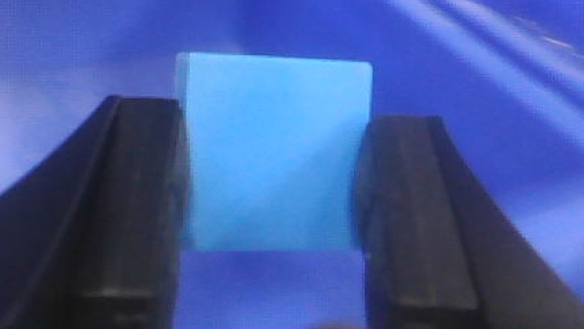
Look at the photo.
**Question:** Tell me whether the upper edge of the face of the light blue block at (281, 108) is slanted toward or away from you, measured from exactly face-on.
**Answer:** Toward

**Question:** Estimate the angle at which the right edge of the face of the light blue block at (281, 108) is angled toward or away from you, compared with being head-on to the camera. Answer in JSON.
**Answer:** {"direction": "away", "degrees": 5}

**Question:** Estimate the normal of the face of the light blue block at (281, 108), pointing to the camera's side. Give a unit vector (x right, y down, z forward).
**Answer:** (0.09, 0.34, -0.94)

